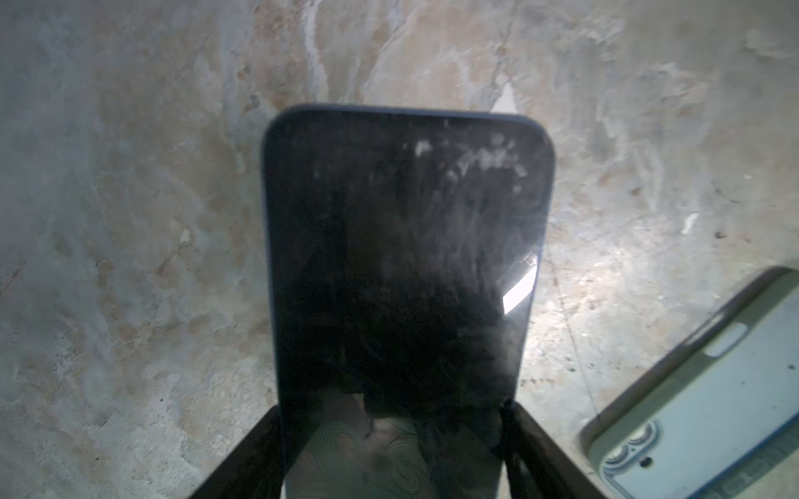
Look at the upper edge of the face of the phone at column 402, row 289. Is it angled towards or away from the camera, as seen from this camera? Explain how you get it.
Normal (right, down, forward): x=0.05, y=0.21, z=-0.98
Result: towards
